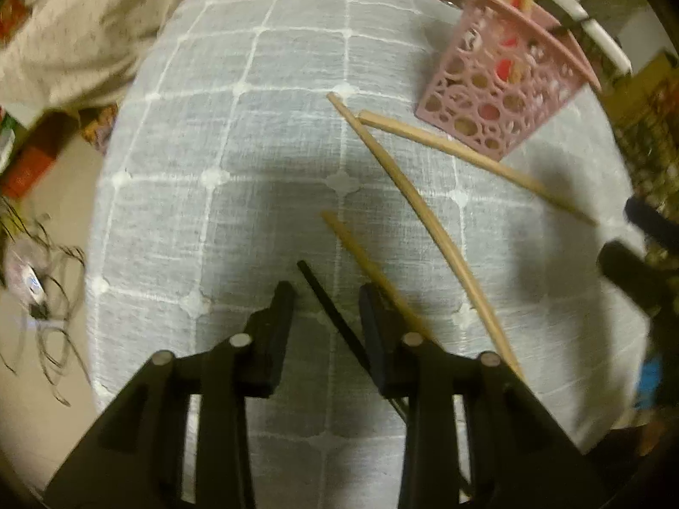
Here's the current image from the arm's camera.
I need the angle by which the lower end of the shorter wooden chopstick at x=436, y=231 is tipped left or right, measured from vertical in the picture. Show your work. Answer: Ends: lower x=519, y=381; upper x=328, y=93
Result: Right by 34°.
